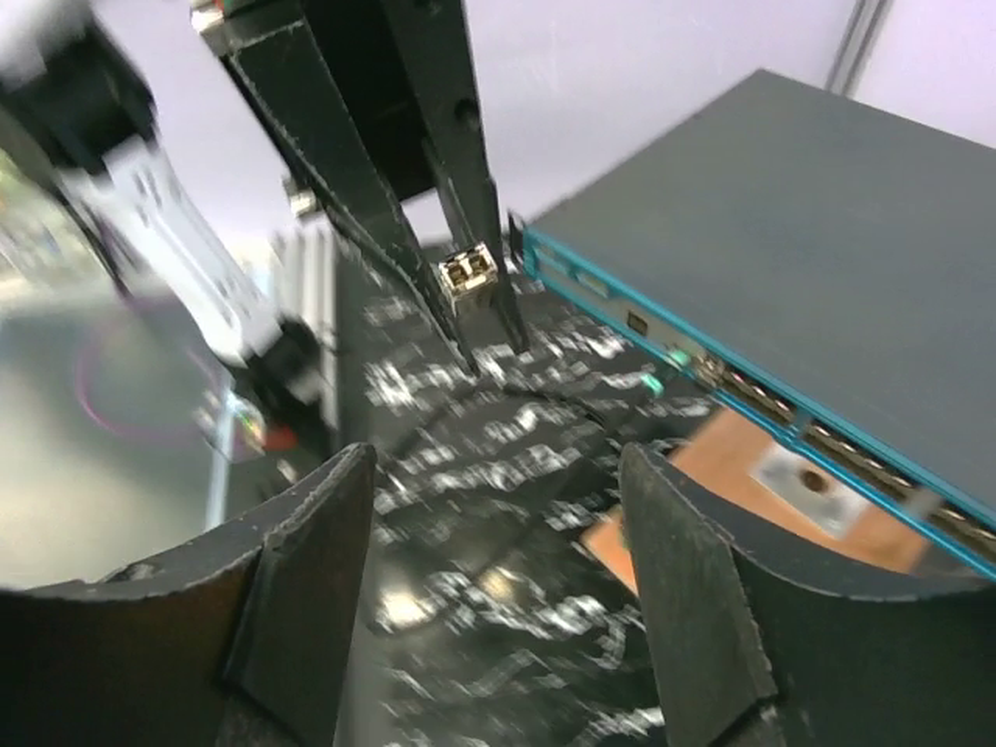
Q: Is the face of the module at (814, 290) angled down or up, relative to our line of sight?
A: Up
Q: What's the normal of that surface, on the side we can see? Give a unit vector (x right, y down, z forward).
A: x=-0.08, y=-0.61, z=-0.79
